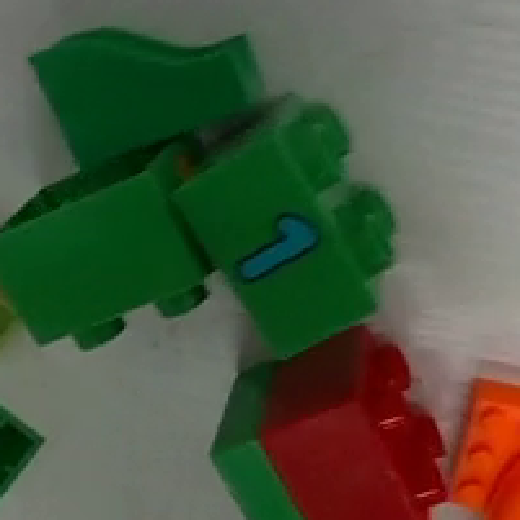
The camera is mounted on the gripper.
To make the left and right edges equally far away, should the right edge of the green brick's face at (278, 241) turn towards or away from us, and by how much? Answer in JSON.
{"turn": "away", "degrees": 5}
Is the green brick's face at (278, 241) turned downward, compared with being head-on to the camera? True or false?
True
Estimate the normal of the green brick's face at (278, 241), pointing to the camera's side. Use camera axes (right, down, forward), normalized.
x=-0.09, y=0.32, z=-0.94
